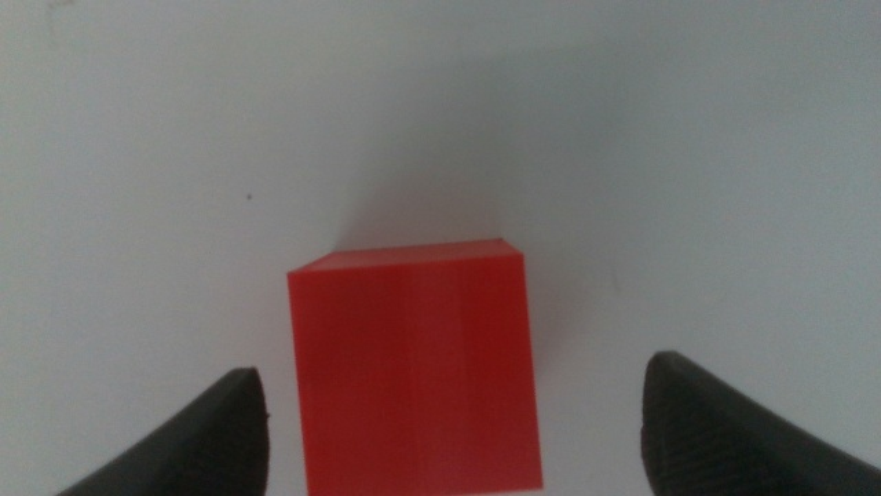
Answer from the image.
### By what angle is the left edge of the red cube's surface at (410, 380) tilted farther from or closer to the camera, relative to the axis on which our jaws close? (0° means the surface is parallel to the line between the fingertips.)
2 degrees closer to the camera

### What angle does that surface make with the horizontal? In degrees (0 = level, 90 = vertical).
3 degrees

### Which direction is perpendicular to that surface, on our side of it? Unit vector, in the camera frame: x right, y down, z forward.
x=0.02, y=0.00, z=-1.00

